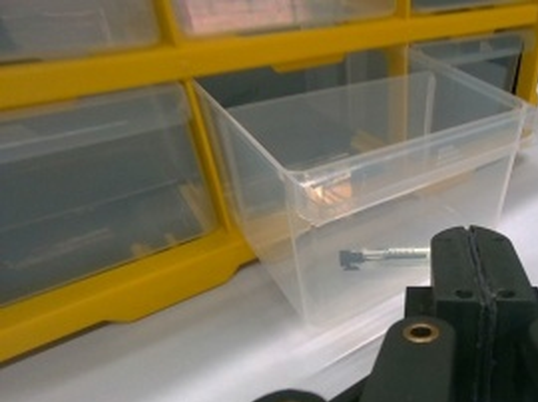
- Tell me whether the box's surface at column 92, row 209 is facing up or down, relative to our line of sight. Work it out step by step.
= Normal (right, down, forward): x=0.38, y=0.41, z=-0.83
Result: down
